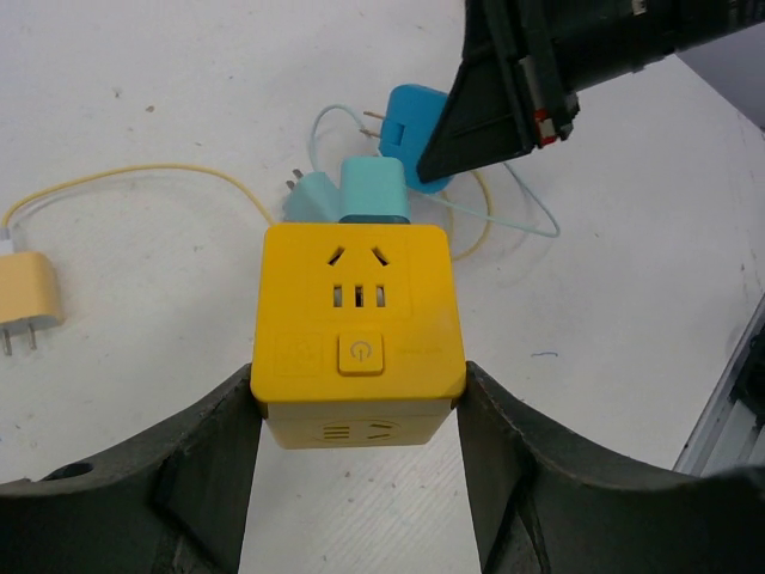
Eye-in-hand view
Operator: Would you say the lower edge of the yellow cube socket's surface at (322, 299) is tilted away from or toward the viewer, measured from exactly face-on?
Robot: Toward the viewer
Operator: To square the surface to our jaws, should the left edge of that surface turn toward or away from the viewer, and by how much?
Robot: Turn it 6 degrees away from the viewer
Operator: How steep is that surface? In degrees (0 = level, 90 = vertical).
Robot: 9 degrees
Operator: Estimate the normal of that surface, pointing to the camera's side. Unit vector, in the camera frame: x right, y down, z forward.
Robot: [0.10, -0.44, -0.89]
